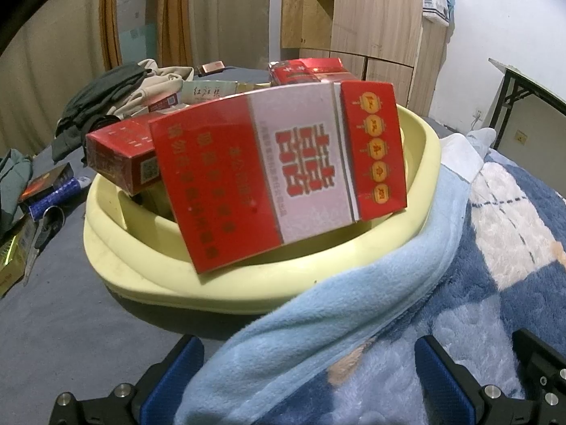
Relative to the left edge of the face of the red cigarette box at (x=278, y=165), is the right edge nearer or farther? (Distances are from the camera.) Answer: Farther
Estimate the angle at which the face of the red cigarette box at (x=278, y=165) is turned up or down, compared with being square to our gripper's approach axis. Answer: Down by 7 degrees
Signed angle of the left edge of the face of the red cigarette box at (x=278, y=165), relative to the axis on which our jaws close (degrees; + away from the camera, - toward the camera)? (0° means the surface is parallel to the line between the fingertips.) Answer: -21
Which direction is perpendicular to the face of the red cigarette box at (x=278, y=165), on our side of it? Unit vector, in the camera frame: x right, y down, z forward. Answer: [0.29, 0.16, -0.94]
